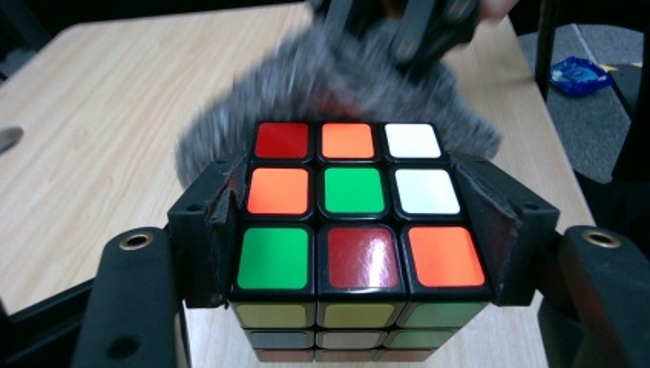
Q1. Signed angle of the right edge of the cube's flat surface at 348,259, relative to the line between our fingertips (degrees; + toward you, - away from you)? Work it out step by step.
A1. Normal (right, down, forward): x=0.01, y=-0.58, z=-0.81
Line between the fingertips: x=1.00, y=0.00, z=0.00
Result: -1

